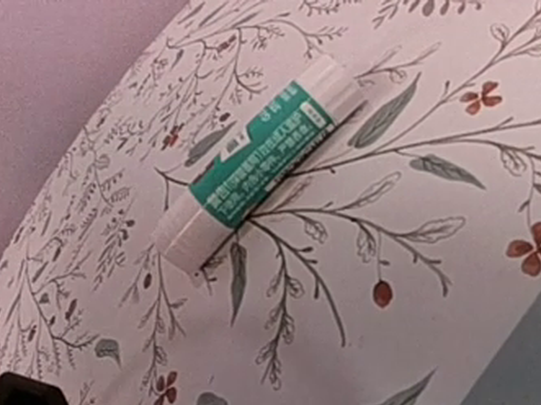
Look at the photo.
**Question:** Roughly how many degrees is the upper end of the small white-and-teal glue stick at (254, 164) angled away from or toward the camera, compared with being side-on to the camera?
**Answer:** 6 deg toward the camera.

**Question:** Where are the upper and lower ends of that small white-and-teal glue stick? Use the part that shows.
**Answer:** (346, 72) and (169, 263)

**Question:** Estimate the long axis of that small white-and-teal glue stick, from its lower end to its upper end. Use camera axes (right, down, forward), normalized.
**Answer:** x=0.67, y=-0.73, z=-0.12

